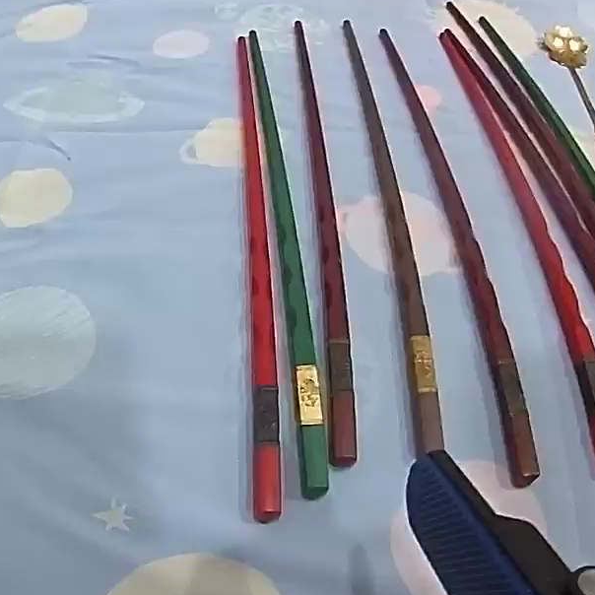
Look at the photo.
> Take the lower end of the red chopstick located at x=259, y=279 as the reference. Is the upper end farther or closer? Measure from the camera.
Farther.
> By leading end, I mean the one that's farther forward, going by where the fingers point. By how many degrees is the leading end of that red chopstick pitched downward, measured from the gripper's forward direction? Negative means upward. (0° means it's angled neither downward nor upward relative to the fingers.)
-38
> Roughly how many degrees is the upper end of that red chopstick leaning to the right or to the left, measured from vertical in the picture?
Left by 3°.
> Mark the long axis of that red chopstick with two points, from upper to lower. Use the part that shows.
x=240, y=37 and x=267, y=522
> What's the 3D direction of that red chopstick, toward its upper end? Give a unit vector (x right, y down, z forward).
(-0.08, -0.81, 0.58)
